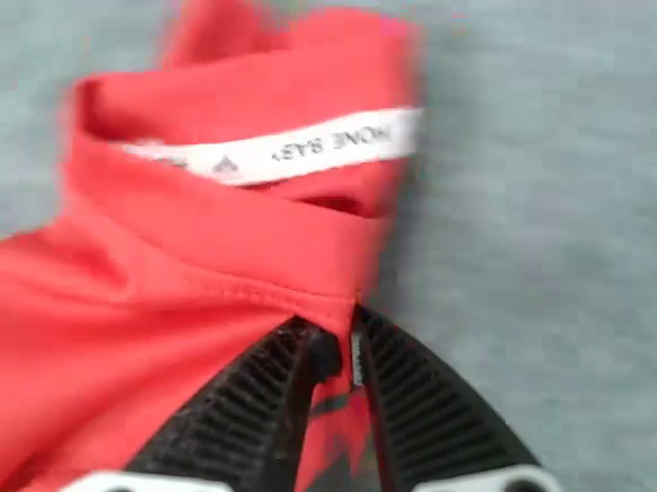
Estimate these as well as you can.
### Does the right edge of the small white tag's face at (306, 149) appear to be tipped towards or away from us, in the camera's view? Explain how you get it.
Normal (right, down, forward): [-0.16, 0.20, -0.97]
Result: towards us

